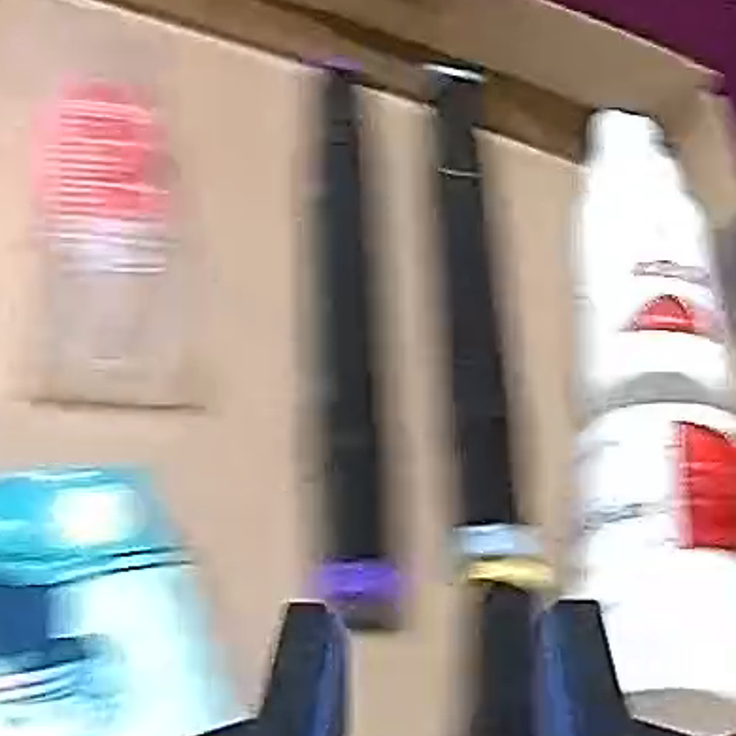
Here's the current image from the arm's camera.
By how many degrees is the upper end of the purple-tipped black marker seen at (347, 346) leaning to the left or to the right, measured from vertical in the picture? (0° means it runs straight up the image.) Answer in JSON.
{"direction": "left", "degrees": 2}

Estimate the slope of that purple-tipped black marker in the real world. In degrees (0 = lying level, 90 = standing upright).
0 deg

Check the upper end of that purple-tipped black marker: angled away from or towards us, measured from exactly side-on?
away

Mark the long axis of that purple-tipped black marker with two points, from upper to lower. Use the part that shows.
(338, 62) and (360, 630)

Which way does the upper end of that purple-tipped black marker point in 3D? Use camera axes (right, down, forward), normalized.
x=-0.04, y=-0.78, z=0.62

